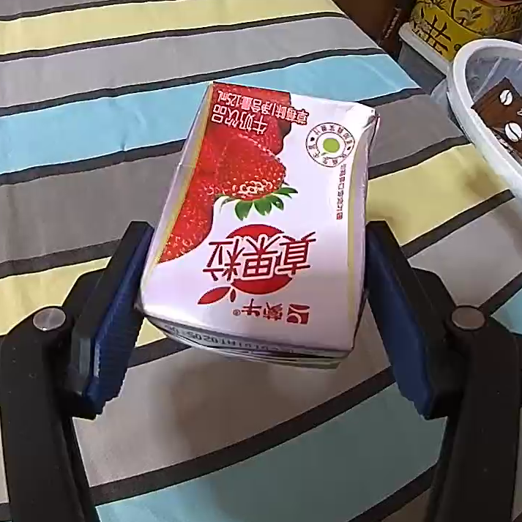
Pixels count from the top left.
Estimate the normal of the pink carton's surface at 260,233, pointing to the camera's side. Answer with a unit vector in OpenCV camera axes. [0.03, -0.33, -0.94]
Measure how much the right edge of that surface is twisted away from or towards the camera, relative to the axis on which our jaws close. Away from the camera by 1°
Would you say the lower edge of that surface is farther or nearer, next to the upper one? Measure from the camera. Nearer
